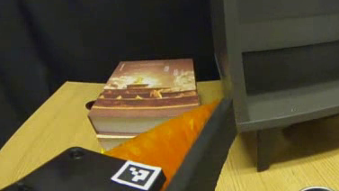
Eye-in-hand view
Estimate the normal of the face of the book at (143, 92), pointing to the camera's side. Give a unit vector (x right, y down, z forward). (-0.14, -0.86, -0.49)
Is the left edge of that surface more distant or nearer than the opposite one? more distant
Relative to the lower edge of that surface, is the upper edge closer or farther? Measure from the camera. farther
